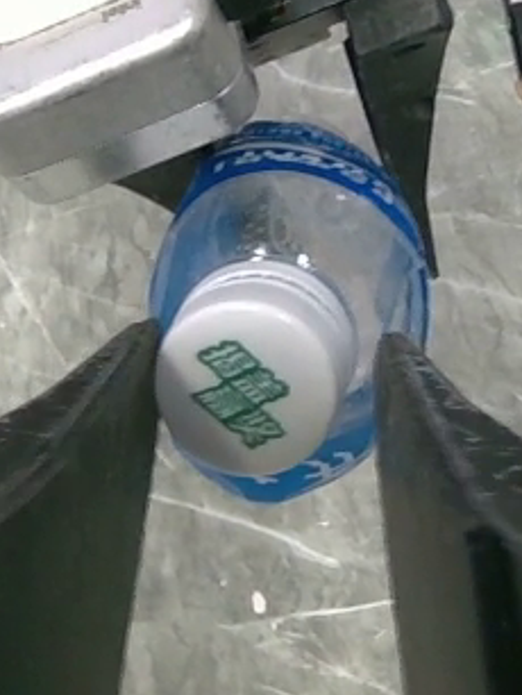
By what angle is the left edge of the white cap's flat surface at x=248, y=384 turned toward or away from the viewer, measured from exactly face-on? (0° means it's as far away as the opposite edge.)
7 degrees away.
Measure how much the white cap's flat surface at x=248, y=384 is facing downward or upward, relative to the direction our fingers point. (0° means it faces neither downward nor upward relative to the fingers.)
34 degrees up.
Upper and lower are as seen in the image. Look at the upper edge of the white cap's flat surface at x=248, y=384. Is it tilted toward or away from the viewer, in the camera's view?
Toward.
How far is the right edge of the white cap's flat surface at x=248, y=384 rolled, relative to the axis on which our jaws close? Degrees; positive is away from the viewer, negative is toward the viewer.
-2
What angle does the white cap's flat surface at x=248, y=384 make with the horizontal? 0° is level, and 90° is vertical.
47 degrees.
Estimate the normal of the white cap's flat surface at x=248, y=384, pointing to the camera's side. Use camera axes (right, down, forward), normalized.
(-0.10, 0.39, -0.91)
